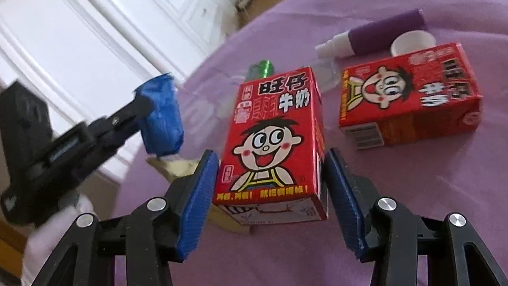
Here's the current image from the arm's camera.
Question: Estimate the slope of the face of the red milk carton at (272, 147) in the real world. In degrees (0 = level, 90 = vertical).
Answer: 14°

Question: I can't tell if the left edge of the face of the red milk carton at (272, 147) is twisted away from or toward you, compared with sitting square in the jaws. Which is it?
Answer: Away

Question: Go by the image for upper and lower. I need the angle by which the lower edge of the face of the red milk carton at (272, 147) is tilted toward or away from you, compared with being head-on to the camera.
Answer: 34° toward

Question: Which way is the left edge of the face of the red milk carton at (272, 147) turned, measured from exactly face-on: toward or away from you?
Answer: Away

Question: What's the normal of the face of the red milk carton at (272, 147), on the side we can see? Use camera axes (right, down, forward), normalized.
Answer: x=-0.38, y=-0.55, z=-0.74

